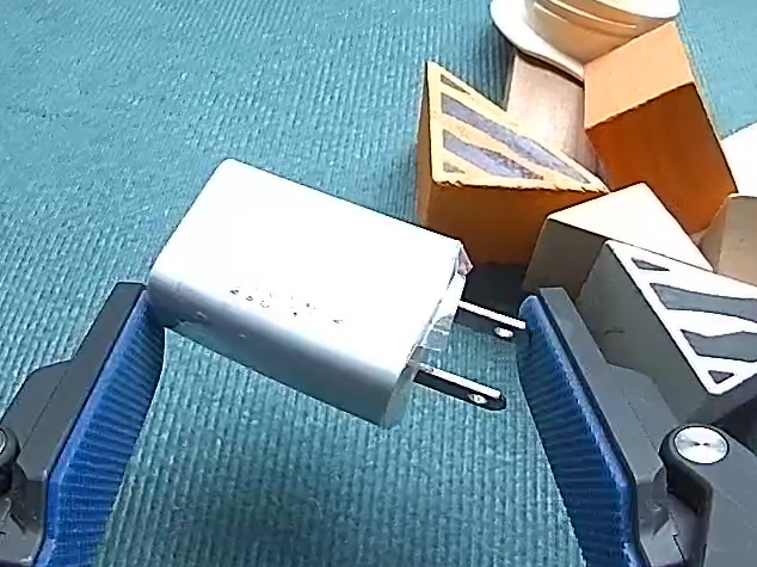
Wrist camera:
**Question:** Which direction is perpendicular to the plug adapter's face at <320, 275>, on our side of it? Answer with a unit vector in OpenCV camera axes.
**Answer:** [0.03, -0.44, -0.90]

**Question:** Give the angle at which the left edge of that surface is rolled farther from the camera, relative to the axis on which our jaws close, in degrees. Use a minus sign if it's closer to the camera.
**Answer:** 2

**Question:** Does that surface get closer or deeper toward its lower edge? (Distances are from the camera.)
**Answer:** closer

